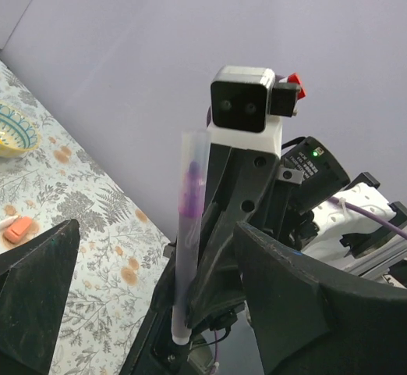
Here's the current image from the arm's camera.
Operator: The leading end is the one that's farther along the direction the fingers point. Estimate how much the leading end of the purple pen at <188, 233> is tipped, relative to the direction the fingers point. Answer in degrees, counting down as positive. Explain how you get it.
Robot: Ends: upper <200, 130>; lower <175, 344>
Axis, lower to upper (right, down, forward): [0.12, -0.95, -0.29]
Fingers: [-0.09, -0.76, 0.64]
Result: -58
